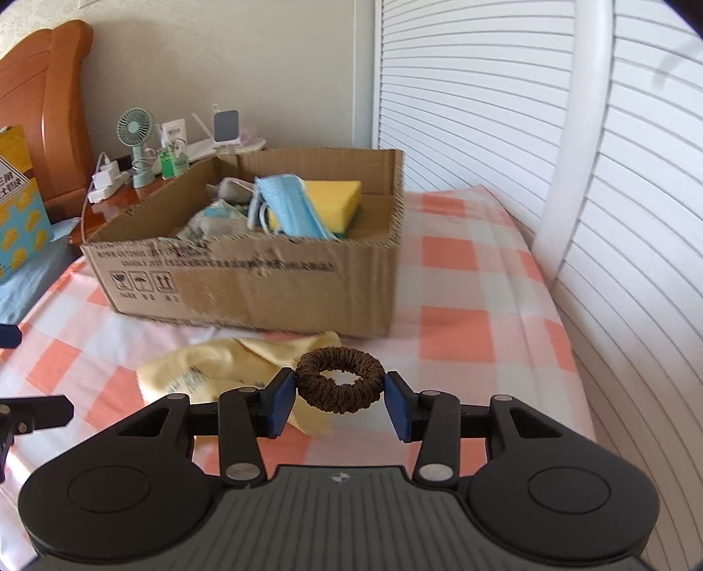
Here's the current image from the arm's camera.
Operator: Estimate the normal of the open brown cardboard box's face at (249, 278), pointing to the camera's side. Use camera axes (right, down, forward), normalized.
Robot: [-0.12, 0.60, -0.79]
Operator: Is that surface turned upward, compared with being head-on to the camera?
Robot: No.
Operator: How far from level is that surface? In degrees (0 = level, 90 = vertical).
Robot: 89 deg.
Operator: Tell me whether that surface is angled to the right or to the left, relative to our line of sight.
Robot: To the left.
